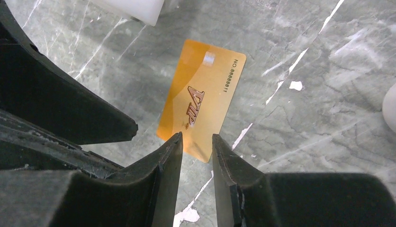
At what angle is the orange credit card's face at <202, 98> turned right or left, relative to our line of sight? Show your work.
Normal (right, down, forward): [-0.48, 0.00, -0.88]
Result: left by 27°
